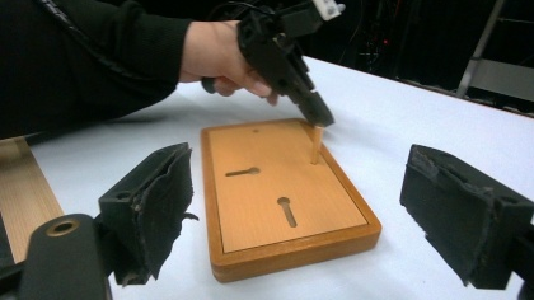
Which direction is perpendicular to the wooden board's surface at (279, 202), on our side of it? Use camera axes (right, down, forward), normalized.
[-0.01, -0.82, -0.57]
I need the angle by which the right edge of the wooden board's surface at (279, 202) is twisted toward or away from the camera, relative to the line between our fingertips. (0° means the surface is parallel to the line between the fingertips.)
1° toward
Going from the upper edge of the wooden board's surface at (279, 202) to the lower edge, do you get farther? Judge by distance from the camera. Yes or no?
no
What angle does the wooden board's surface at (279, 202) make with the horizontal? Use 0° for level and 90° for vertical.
1°
